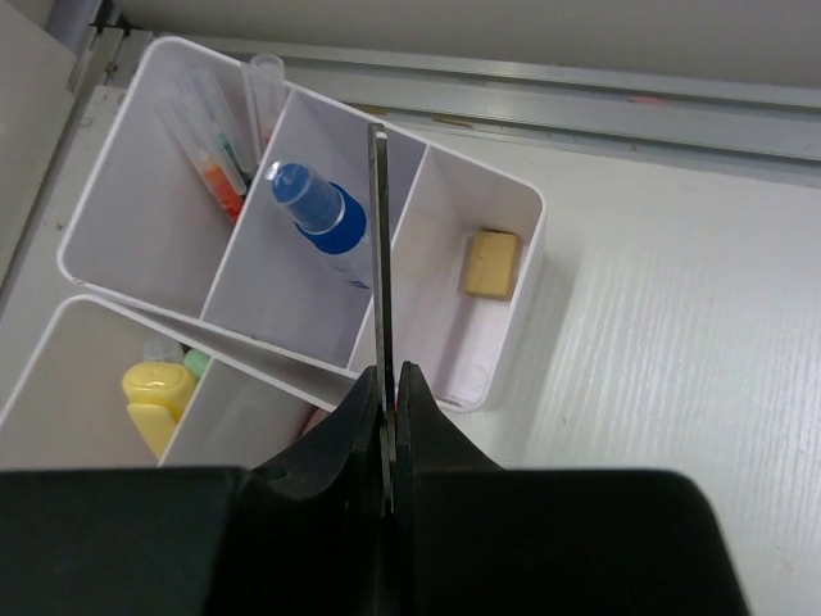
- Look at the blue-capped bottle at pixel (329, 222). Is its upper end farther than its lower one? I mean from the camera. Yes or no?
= no
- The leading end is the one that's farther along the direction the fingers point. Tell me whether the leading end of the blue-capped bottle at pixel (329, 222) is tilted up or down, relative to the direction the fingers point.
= down
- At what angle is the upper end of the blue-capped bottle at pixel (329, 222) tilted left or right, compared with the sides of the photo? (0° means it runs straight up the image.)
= 39 degrees left
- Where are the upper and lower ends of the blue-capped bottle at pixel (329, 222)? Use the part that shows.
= (278, 159) and (376, 281)
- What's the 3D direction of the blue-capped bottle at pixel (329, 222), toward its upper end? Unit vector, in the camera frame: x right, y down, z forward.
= [-0.30, -0.40, -0.86]
